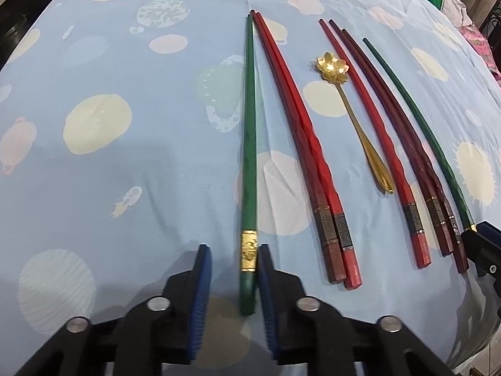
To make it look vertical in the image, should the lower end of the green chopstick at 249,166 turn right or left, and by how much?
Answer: Turn it 1° right
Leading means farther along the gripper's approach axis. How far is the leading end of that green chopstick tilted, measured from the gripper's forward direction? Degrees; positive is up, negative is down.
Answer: 47
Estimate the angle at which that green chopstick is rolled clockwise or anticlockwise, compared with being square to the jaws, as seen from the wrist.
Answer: 3° clockwise
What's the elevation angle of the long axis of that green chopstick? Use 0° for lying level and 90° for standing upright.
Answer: 1°
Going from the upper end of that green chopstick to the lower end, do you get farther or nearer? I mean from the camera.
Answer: Nearer
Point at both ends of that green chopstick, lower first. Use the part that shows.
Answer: 246,316 and 249,16
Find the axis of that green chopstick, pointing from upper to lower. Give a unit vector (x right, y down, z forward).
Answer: [-0.01, 0.90, -0.44]
